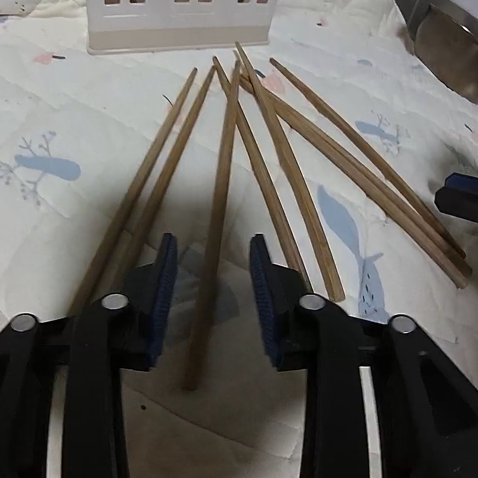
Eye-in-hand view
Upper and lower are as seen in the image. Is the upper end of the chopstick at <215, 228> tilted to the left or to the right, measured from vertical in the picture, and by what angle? Right by 8 deg.
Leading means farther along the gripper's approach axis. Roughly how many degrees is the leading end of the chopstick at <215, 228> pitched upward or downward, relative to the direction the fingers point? Up by 33 deg.
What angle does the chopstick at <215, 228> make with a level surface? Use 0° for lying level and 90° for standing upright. 0 deg.
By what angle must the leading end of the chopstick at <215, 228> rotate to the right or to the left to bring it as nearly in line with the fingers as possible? Turn it left by 8 deg.
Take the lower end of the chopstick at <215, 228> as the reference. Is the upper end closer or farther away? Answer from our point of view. Farther away.
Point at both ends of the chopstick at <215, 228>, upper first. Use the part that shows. <236, 63> and <192, 390>
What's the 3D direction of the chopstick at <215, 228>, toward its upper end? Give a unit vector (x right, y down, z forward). (0.07, -0.87, 0.48)
